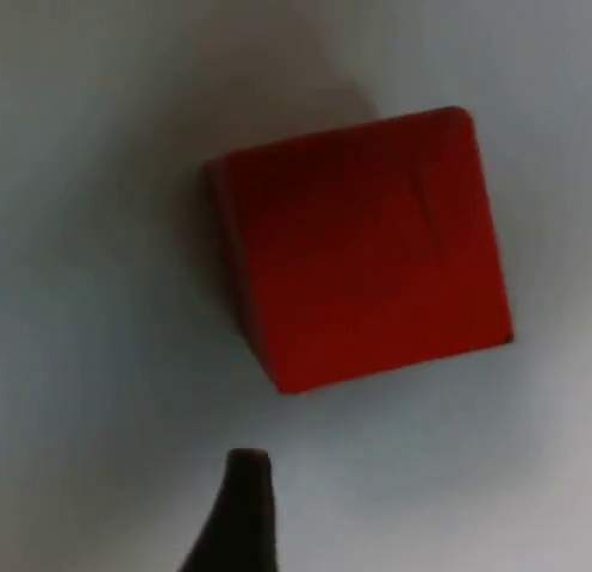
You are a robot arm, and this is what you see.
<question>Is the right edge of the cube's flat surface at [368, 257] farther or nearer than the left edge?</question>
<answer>Farther.</answer>
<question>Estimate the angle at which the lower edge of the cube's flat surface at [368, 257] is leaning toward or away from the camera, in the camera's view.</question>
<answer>1° away from the camera.</answer>
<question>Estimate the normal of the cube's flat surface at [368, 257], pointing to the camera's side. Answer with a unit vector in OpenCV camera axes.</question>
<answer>[0.19, 0.05, -0.98]</answer>
